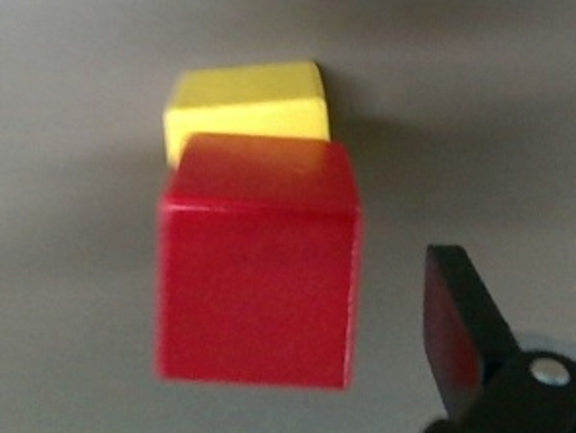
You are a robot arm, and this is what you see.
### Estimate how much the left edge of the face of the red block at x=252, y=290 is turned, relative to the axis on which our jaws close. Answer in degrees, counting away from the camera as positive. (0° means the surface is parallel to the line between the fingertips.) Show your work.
Normal (right, down, forward): x=0.05, y=0.42, z=-0.90
Line between the fingertips: x=1.00, y=-0.02, z=0.03
Result: -1

